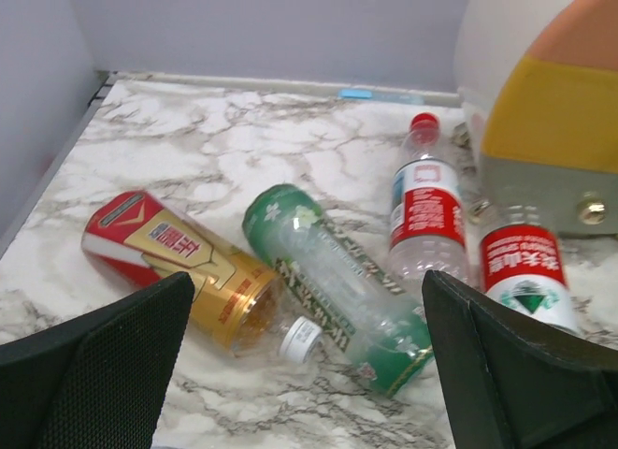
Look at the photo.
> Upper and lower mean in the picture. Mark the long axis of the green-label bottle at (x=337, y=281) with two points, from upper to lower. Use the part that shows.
(x=261, y=193) and (x=418, y=374)
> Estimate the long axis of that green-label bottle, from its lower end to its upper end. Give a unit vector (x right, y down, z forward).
(-0.59, -0.65, 0.49)
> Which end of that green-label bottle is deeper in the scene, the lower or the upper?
Upper
